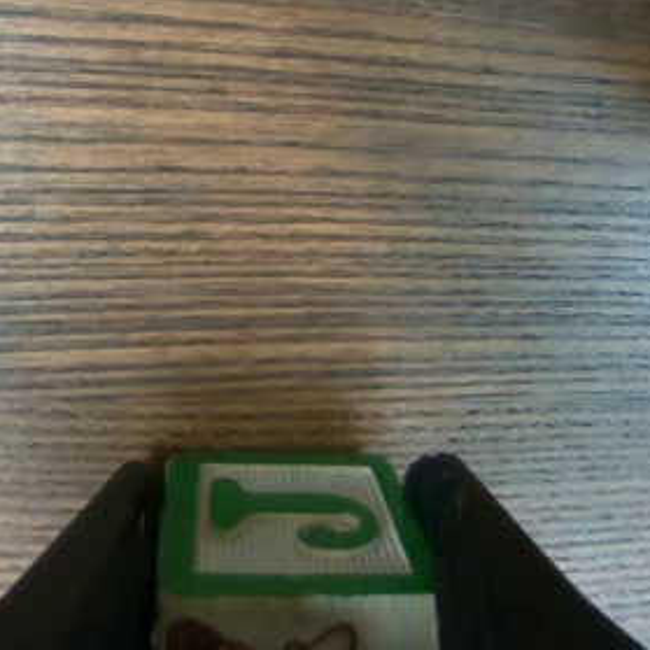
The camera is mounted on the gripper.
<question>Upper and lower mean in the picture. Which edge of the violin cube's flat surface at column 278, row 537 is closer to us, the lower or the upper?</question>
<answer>Lower</answer>
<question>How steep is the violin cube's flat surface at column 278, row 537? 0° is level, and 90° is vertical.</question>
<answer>89°</answer>
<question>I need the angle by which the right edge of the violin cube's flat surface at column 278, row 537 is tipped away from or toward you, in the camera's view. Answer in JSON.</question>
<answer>{"direction": "away", "degrees": 7}</answer>
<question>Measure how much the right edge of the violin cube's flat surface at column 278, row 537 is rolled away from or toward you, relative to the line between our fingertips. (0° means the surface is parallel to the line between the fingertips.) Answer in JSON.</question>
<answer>{"direction": "away", "degrees": 4}</answer>
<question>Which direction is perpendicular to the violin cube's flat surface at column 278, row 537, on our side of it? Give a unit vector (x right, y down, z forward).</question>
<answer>[0.09, -0.94, -0.32]</answer>
